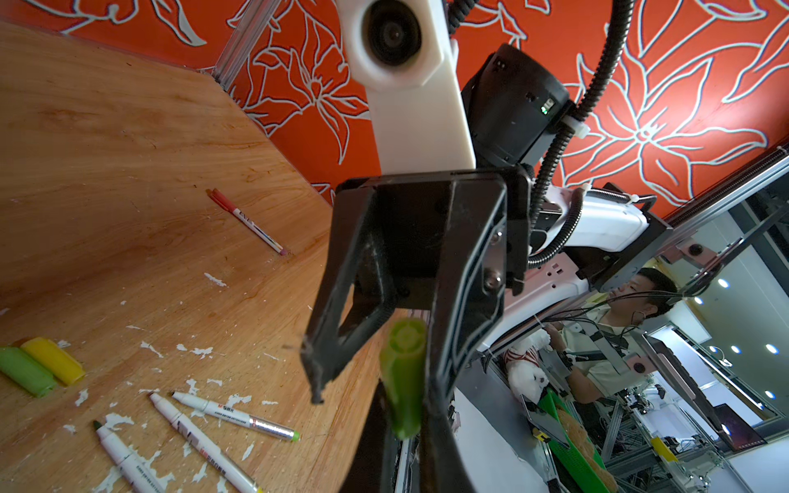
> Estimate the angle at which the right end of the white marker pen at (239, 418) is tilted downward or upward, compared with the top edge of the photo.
Downward by 19°.
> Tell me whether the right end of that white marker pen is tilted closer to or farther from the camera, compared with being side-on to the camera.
Farther from the camera.
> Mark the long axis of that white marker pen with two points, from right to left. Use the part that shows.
(299, 439) and (172, 395)
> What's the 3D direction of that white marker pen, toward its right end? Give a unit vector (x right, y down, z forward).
x=0.70, y=0.56, z=0.44
